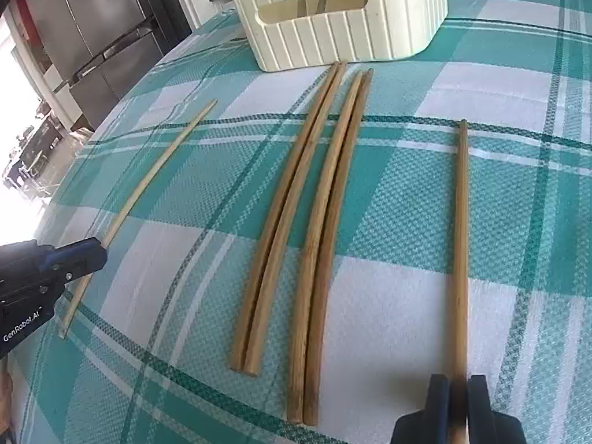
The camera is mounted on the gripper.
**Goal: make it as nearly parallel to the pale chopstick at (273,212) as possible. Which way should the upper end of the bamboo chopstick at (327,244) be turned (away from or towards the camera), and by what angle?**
0 degrees

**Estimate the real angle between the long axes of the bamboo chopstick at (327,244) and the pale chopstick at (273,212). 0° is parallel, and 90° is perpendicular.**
2 degrees

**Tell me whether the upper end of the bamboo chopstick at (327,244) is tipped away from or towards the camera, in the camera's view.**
Away from the camera

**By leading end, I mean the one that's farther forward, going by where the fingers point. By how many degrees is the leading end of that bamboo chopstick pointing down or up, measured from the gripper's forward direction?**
50 degrees up

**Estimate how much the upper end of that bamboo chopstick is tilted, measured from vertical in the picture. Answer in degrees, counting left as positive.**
-10

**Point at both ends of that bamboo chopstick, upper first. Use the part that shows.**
(370,69) and (308,424)

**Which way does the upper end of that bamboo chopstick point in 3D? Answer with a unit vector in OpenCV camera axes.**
[0.19, -0.81, 0.56]

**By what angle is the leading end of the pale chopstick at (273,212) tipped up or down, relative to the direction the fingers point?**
50 degrees up

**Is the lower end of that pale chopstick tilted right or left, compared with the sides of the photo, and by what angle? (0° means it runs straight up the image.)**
18 degrees left

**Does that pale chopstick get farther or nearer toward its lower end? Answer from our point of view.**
Nearer

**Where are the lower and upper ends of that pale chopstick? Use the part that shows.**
(236,370) and (337,63)

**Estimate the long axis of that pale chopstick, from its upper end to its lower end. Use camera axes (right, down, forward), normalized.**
[-0.22, 0.81, -0.55]

